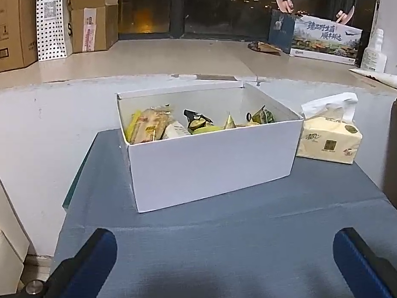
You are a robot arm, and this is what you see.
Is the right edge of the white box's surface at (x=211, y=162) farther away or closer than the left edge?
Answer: Farther away
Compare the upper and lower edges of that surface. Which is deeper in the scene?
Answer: Lower
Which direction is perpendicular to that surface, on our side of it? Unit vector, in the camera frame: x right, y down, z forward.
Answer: [0.37, 0.51, -0.78]
